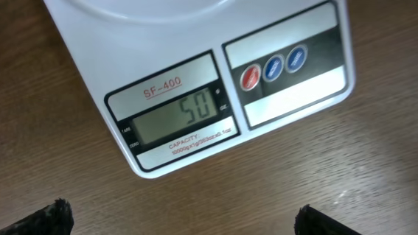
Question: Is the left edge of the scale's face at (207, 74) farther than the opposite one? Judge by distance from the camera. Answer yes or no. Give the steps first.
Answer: Normal (right, down, forward): [0.17, 0.25, -0.95]
Result: no

